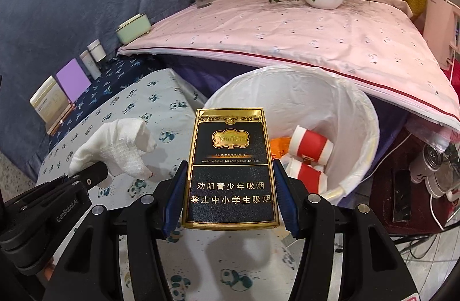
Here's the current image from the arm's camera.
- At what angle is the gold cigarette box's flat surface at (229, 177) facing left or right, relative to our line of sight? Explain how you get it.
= Normal (right, down, forward): [-0.04, -0.51, -0.86]
Result: 2 degrees left
